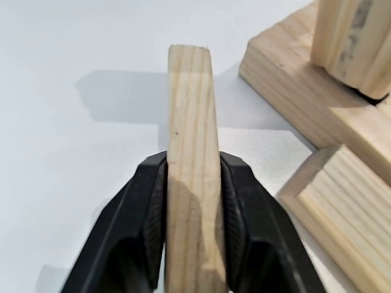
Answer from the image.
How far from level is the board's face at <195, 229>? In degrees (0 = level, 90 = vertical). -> 3 degrees
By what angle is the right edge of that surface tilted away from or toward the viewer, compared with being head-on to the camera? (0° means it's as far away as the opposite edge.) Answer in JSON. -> {"direction": "none", "degrees": 0}
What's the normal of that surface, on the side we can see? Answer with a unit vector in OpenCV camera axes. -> (0.00, -0.35, -0.93)
